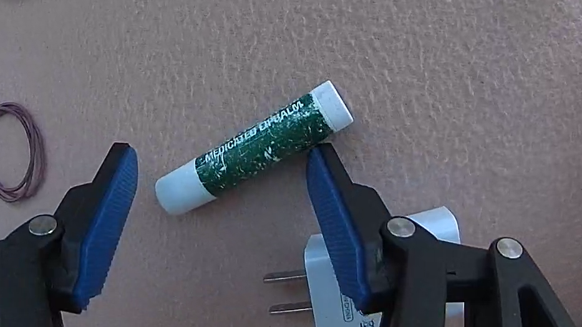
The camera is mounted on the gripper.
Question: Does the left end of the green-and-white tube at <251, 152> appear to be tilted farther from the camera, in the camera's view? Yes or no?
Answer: yes

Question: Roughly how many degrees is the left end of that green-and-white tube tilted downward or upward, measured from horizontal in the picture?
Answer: 29 deg down

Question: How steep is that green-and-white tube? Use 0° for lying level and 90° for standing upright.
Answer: 0 deg

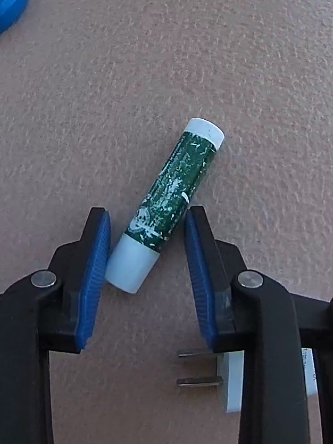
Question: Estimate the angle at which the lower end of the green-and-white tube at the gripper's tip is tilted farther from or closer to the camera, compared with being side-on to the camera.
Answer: 6 deg closer

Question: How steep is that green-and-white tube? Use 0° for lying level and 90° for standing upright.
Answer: 0 deg

